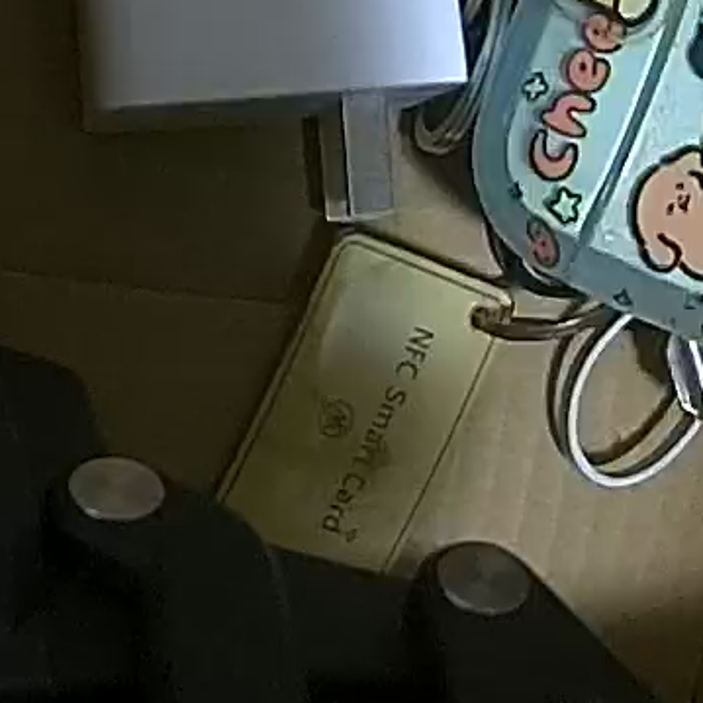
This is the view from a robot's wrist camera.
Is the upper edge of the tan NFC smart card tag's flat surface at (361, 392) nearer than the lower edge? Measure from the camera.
yes
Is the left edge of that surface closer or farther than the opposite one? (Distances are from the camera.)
closer
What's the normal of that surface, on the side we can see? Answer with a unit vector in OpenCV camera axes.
(0.28, 0.19, -0.94)
